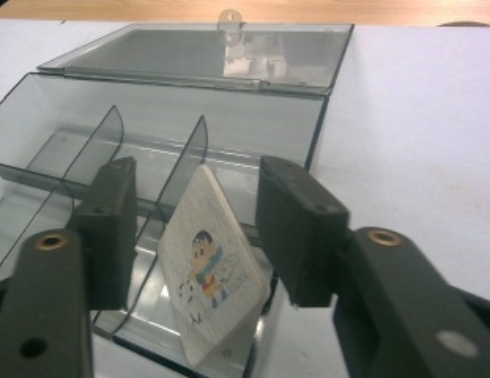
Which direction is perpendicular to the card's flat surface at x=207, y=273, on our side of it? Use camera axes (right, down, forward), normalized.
x=-0.78, y=-0.07, z=-0.63

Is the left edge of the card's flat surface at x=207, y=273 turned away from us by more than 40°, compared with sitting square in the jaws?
yes

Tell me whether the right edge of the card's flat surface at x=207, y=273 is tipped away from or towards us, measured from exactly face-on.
towards

